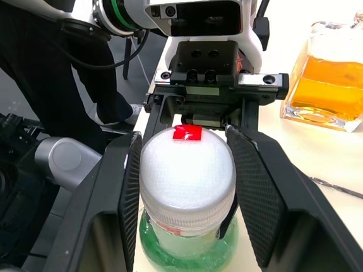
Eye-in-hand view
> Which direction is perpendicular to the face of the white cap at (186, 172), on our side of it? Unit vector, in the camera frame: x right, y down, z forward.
[-0.08, -0.55, -0.83]
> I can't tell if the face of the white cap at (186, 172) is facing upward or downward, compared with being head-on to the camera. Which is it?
up
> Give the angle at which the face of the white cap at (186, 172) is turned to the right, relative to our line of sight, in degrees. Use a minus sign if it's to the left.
-4
